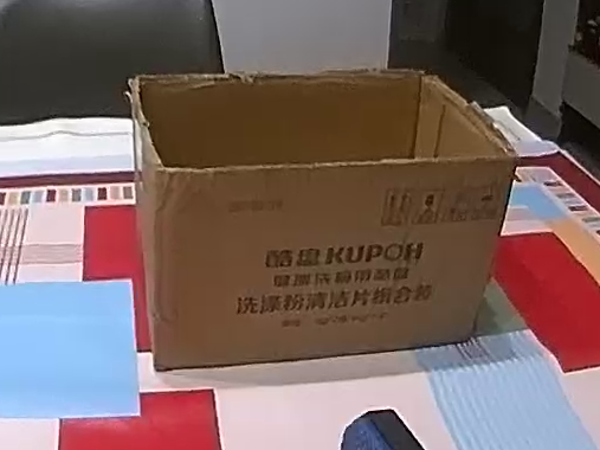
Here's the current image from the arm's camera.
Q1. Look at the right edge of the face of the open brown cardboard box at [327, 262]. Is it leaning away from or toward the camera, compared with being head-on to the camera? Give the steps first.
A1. Normal (right, down, forward): (0.24, 0.54, -0.81)
Result: Away from the camera.

